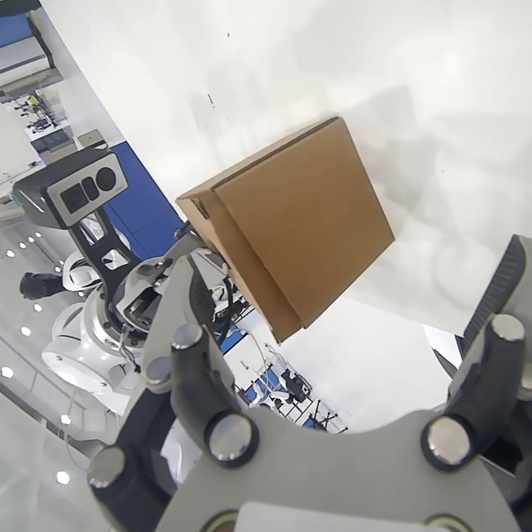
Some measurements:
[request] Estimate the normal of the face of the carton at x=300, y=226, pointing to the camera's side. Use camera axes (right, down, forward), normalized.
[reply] [0.36, 0.16, -0.92]
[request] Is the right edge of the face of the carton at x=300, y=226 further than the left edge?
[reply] Yes.
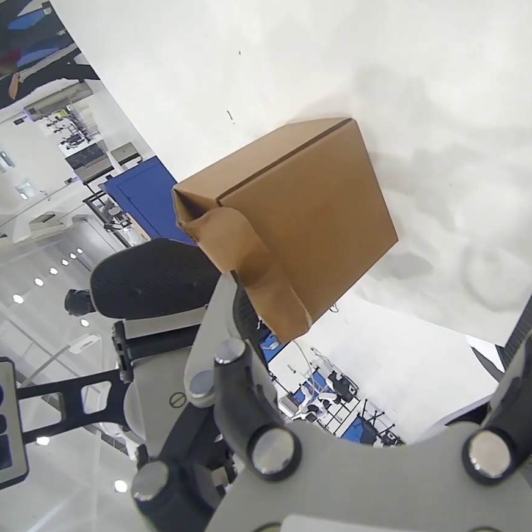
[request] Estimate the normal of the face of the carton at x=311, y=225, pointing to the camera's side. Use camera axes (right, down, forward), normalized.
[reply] [0.36, 0.22, -0.91]
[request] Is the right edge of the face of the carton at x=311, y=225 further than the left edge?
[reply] Yes.
